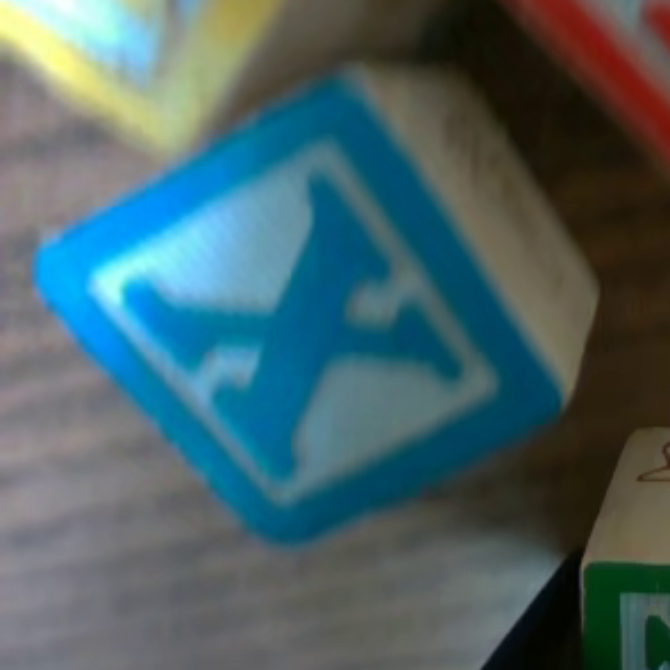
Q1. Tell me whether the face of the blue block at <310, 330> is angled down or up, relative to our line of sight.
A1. Down.

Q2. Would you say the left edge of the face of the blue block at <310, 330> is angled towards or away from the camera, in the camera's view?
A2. Away.

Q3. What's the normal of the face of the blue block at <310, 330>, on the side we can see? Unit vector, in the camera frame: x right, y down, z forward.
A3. x=-0.38, y=0.33, z=-0.87

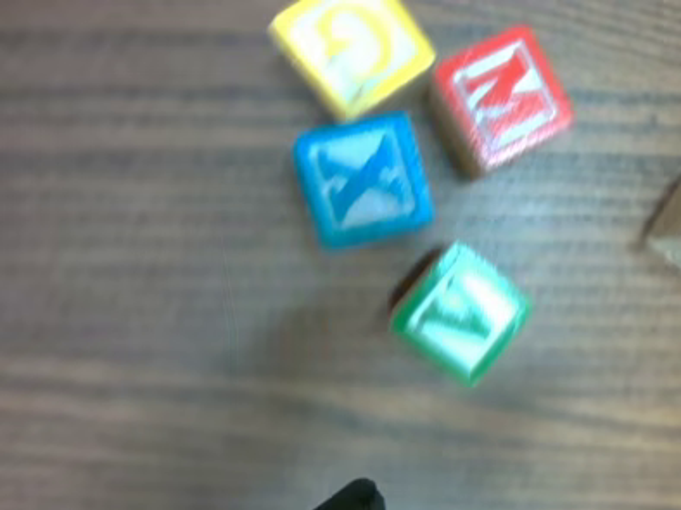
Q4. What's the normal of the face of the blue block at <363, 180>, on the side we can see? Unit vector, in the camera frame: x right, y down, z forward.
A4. x=-0.09, y=-0.01, z=-1.00

